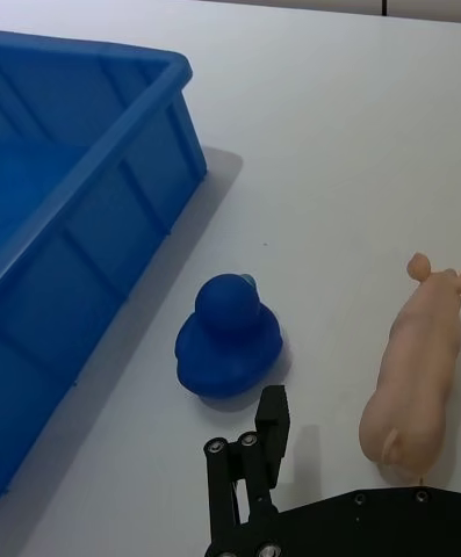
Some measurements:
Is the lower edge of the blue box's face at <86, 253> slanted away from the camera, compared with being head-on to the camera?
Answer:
yes
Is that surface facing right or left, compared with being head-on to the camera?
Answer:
right
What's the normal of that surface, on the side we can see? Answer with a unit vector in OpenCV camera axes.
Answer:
(0.92, 0.22, -0.34)
